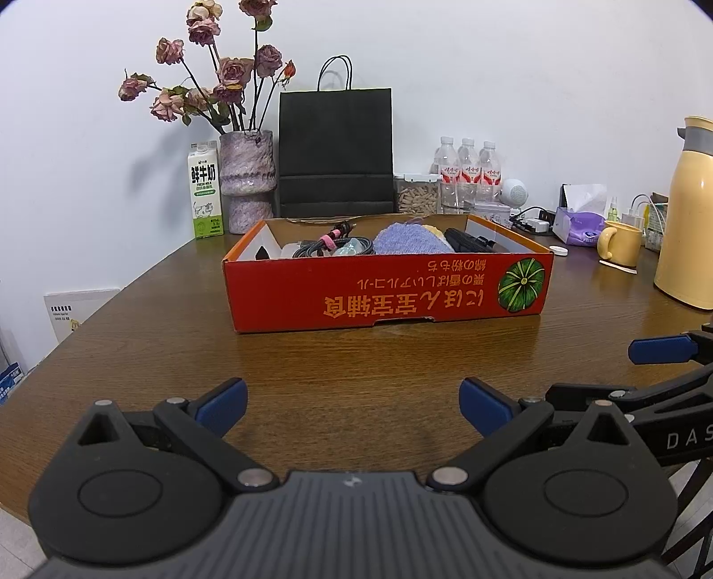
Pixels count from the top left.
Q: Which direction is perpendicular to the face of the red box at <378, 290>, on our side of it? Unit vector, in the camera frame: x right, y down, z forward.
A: [0.10, 0.41, -0.90]
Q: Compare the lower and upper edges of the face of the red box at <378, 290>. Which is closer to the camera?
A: Upper.
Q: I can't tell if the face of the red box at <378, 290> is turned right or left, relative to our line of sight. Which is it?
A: Right.
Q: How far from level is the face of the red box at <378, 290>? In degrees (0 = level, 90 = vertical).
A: 87 degrees.
